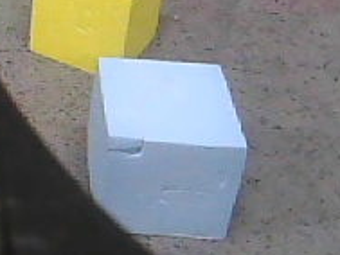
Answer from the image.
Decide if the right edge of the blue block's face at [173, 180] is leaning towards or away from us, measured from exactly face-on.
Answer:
Away.
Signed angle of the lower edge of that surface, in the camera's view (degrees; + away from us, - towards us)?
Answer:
46
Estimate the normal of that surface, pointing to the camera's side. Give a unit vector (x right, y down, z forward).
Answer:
x=0.12, y=0.68, z=-0.72
